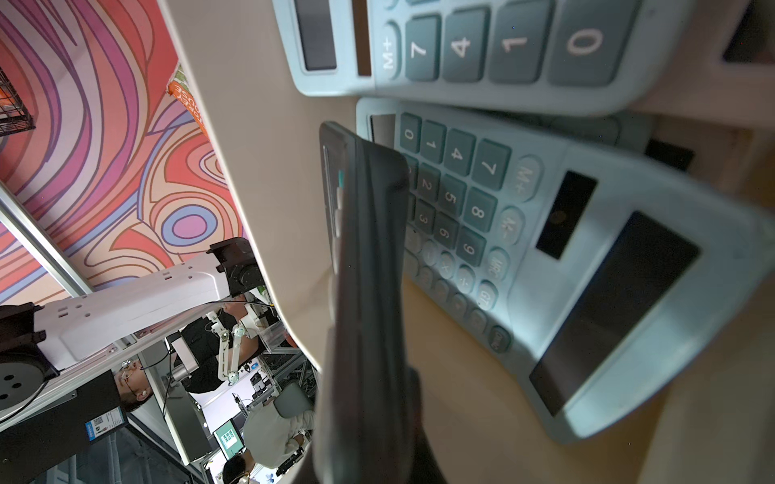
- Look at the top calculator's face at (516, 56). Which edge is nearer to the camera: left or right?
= the right edge
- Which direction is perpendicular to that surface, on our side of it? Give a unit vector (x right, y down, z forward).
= (-0.62, 0.45, -0.64)
